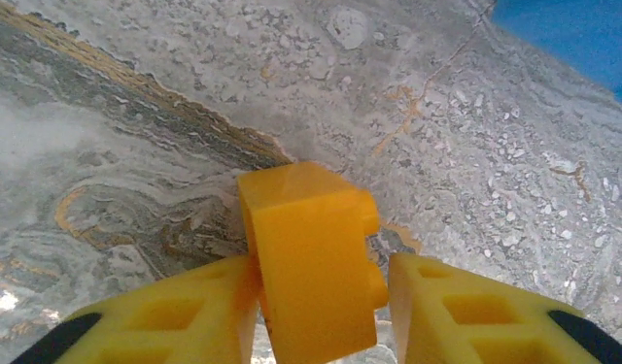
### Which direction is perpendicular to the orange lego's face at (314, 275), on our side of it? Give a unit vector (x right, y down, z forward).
(0.21, 0.25, -0.94)

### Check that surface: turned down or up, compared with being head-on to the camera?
down

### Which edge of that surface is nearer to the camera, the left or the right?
the left edge

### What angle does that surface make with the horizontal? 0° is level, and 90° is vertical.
4°

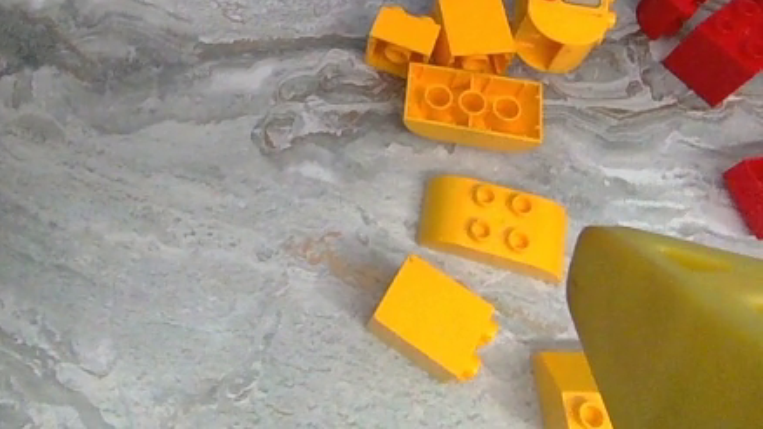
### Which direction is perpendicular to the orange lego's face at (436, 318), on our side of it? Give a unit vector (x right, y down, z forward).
(0.09, -0.25, -0.96)

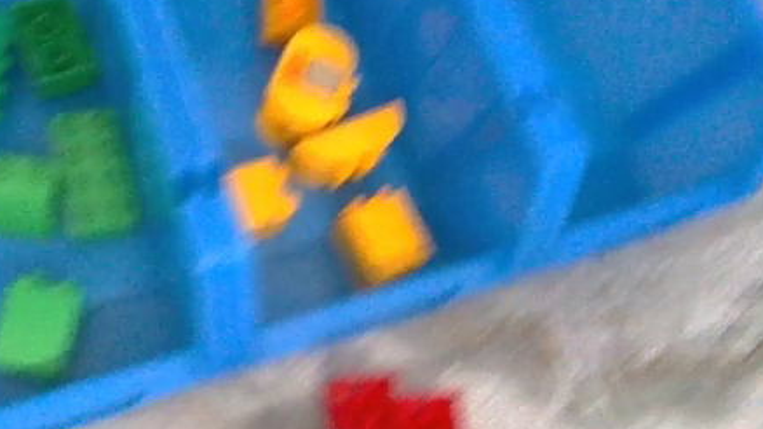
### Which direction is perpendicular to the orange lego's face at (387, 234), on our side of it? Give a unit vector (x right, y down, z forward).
(0.32, -0.34, -0.88)

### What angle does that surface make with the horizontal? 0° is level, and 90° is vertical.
2°

